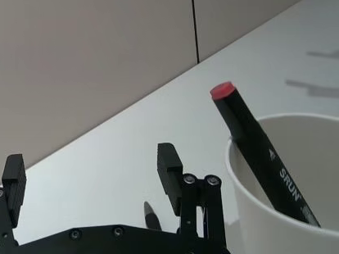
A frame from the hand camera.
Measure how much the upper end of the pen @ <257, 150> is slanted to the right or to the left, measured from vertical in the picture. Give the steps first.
Ends: upper <219, 84>; lower <305, 230>
Result: 30 degrees to the left
